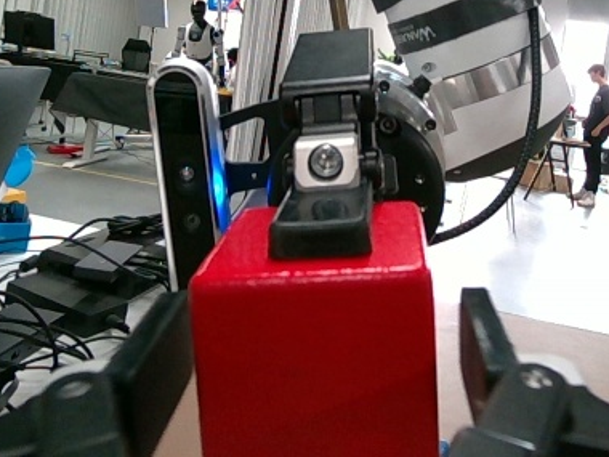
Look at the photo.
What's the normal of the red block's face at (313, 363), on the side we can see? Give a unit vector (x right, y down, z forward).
(-0.11, 0.23, -0.97)
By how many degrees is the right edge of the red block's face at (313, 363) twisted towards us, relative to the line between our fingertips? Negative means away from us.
1
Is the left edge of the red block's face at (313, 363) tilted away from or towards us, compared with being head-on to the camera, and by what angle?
6 degrees away from us
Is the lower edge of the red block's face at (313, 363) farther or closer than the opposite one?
farther
